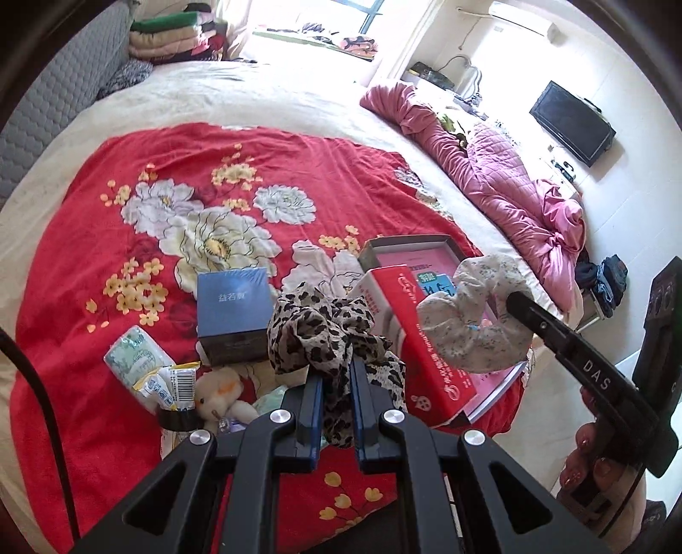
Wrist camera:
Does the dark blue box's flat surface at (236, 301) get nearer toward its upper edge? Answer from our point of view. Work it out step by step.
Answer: Normal (right, down, forward): x=0.27, y=-0.61, z=-0.74
Result: No.
